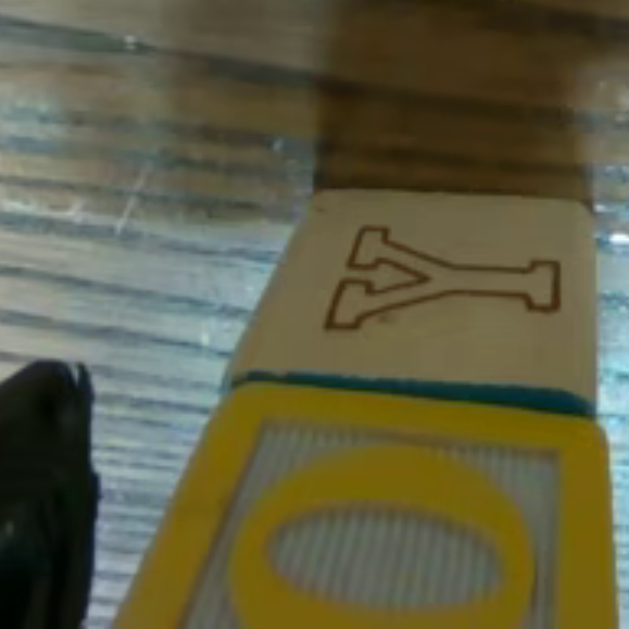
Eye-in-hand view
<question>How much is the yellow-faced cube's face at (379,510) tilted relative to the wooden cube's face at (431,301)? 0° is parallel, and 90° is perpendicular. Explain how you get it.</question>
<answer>Normal (right, down, forward): (-0.05, -0.79, -0.61)
Other normal: (-0.06, -0.82, -0.57)
Result: 4°</answer>
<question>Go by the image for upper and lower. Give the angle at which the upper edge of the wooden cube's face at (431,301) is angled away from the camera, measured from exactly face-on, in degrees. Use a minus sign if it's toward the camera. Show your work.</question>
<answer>Normal (right, down, forward): (-0.06, -0.82, -0.57)
Result: 56</answer>
